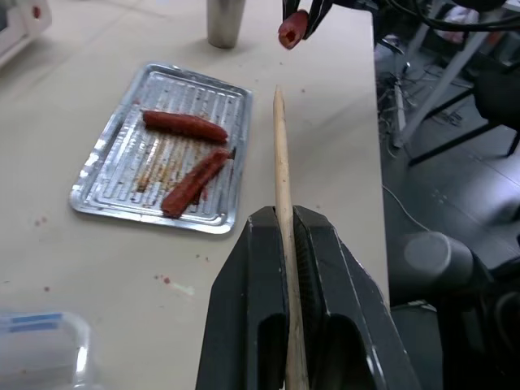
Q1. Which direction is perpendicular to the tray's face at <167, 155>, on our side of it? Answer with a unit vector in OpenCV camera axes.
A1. (0.18, -0.63, -0.75)

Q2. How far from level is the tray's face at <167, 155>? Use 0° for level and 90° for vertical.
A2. 1°

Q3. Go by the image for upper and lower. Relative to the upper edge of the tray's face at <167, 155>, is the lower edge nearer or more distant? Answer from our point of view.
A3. nearer

